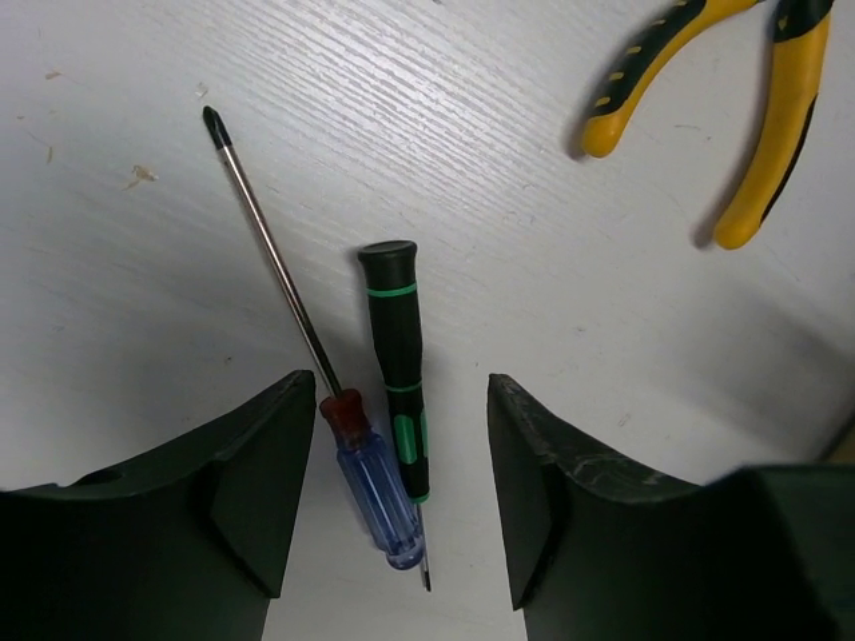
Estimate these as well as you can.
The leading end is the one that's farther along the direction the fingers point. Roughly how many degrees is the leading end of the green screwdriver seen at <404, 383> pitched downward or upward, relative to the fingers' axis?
up by 61°

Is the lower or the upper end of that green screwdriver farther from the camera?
lower

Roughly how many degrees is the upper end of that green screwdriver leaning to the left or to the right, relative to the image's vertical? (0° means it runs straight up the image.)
left by 7°

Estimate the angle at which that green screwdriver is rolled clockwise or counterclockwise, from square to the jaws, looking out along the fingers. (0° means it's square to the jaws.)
CCW by 6°

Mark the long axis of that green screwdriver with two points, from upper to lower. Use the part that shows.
<386, 241> and <422, 533>

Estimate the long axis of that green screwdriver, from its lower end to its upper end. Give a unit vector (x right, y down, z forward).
(-0.09, -0.93, -0.36)

